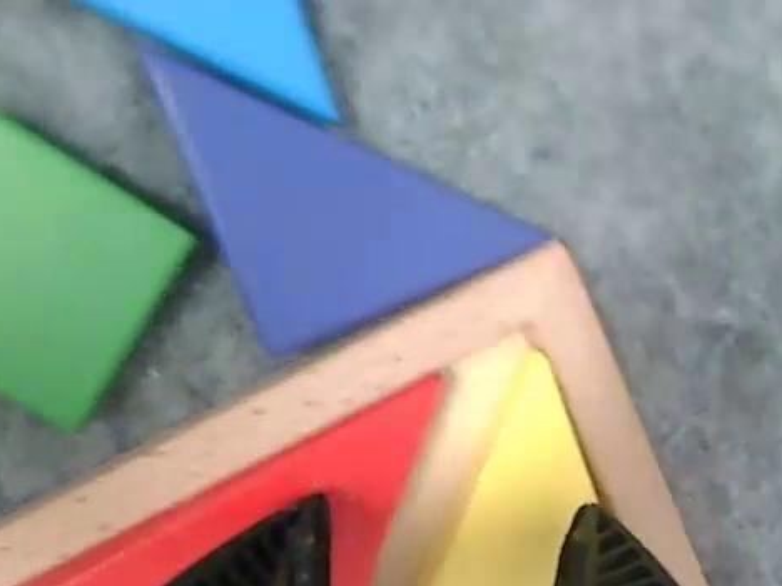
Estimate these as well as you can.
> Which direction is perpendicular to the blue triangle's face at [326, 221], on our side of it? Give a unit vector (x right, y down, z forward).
[0.17, 0.07, -0.98]
